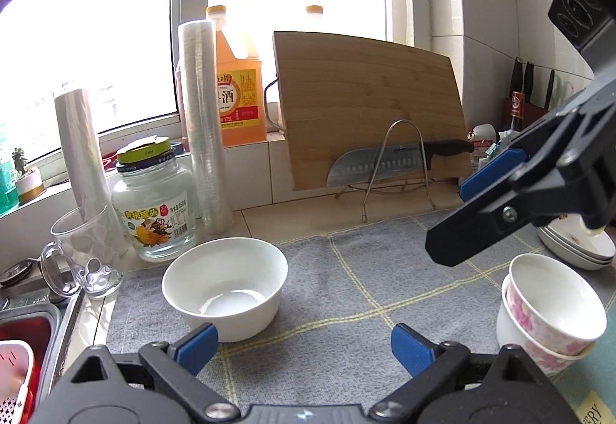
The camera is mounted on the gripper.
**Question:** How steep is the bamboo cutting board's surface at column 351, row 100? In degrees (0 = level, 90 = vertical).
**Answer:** 67 deg.

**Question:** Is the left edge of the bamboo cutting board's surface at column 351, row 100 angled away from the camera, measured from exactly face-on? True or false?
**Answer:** False.

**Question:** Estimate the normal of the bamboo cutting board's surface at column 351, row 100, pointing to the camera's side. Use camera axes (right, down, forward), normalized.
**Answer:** [0.30, 0.02, -0.95]

